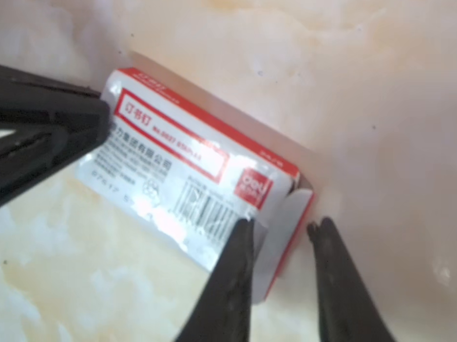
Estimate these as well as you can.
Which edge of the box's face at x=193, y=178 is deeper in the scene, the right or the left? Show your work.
Normal (right, down, forward): x=-0.34, y=0.33, z=-0.88
Result: Left.

